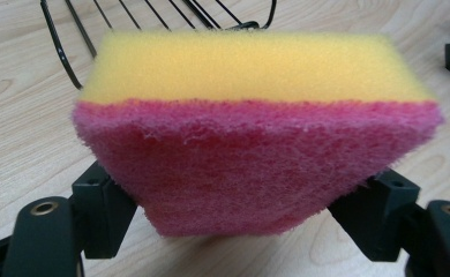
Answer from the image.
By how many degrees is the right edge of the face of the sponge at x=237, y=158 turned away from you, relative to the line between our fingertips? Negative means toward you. 1
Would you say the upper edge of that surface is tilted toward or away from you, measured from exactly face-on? toward me
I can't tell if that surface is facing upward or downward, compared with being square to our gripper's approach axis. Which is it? downward
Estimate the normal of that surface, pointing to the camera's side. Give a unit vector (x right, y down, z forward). [0.06, 0.86, -0.51]
